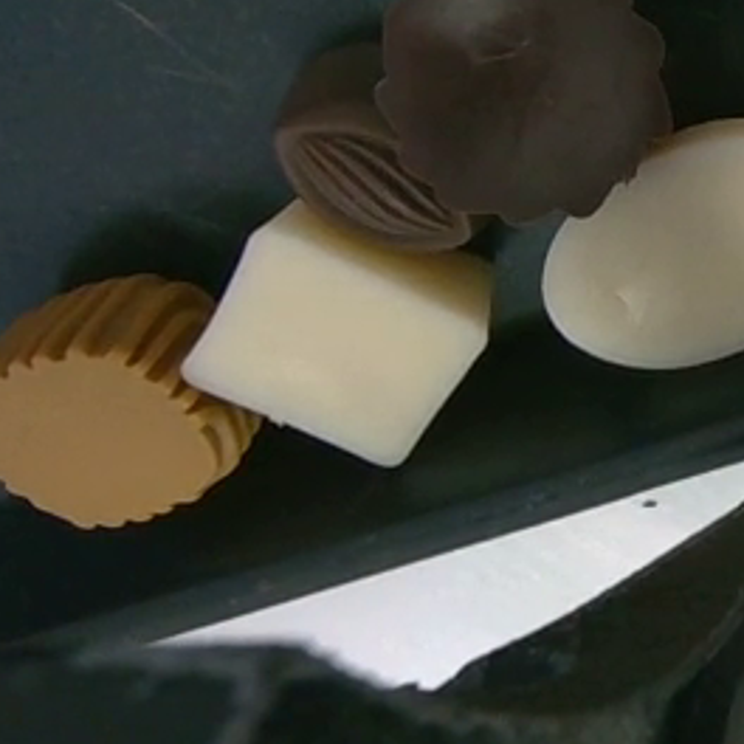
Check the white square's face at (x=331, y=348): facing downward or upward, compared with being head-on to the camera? downward
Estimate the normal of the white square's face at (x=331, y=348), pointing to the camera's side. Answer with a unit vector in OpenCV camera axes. (-0.25, 0.58, -0.77)
